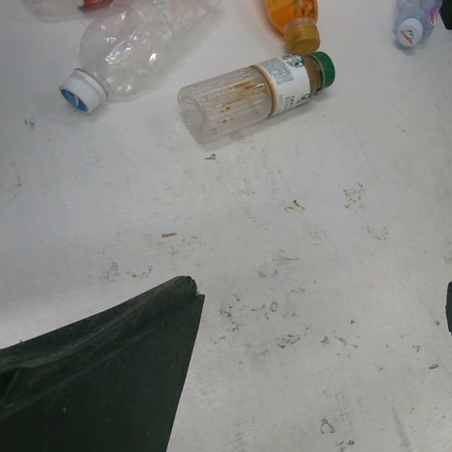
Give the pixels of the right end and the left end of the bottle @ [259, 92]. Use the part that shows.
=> [333, 64] and [183, 121]
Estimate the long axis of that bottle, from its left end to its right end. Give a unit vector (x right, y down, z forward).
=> (0.84, -0.46, 0.28)
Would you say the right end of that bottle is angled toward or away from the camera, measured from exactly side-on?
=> Away.
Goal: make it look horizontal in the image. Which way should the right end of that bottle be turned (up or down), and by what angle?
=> Turn it 21° down.
